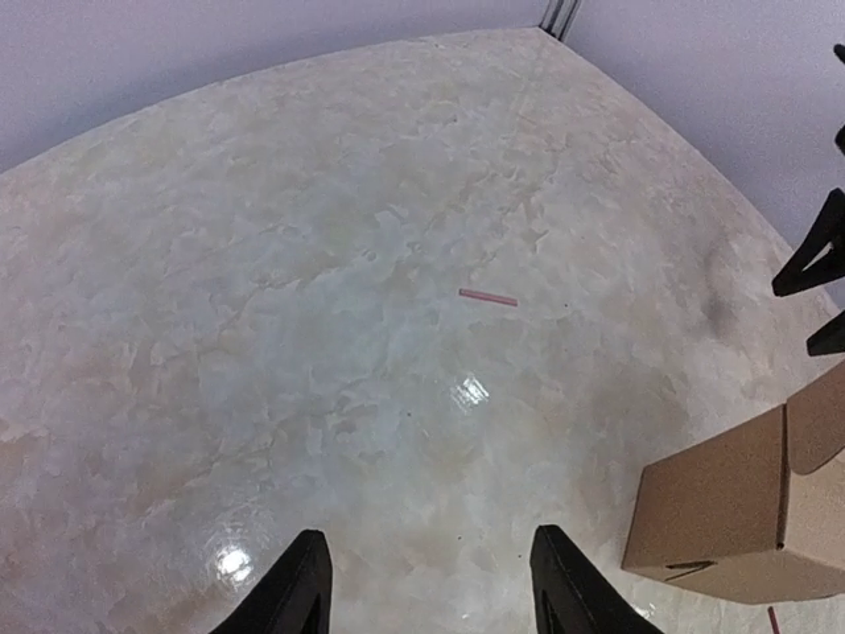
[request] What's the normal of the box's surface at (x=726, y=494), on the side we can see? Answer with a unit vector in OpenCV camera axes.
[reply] x=-0.90, y=-0.44, z=0.04
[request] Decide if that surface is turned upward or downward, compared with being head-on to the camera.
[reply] up
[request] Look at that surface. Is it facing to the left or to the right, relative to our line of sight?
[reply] left
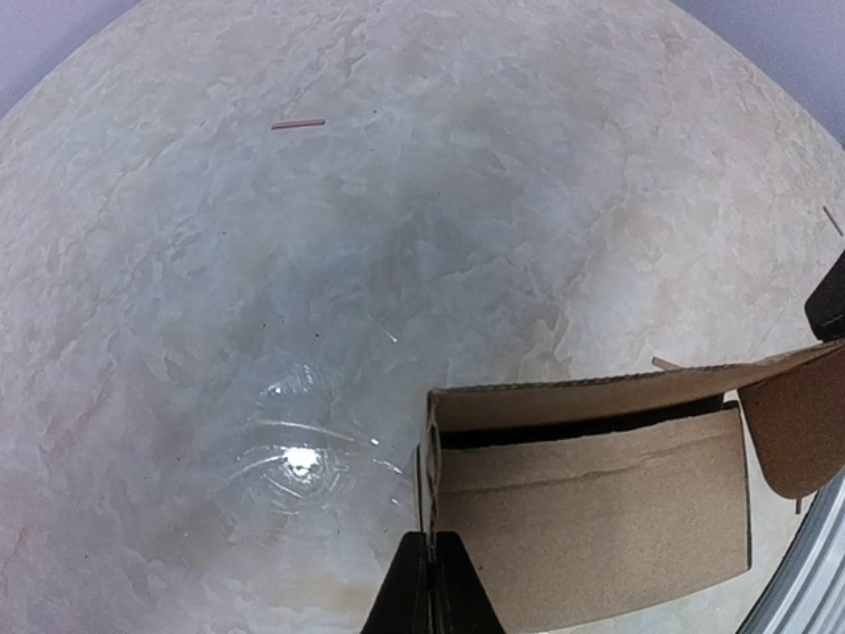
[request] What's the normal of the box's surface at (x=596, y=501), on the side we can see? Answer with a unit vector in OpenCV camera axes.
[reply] x=0.00, y=-0.30, z=-0.95
